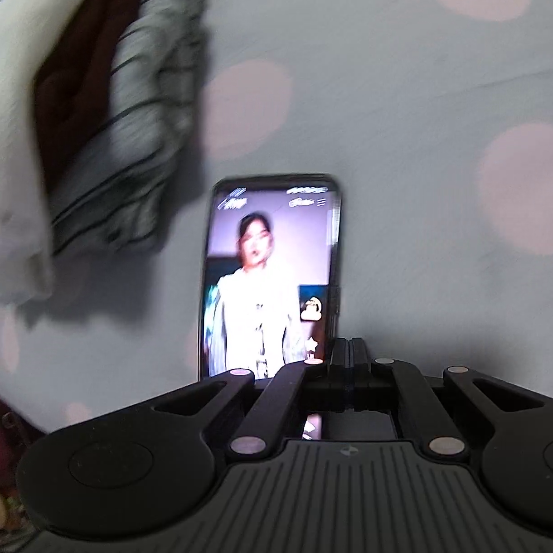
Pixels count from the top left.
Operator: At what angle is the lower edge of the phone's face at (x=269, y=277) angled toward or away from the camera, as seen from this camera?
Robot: toward by 3 degrees
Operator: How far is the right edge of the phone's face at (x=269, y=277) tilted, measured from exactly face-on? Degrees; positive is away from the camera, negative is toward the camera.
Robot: -24
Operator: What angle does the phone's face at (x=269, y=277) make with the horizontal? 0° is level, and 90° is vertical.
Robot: 1 degree
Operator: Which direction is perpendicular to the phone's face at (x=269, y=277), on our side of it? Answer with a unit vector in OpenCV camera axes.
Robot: [-0.39, -0.05, -0.92]
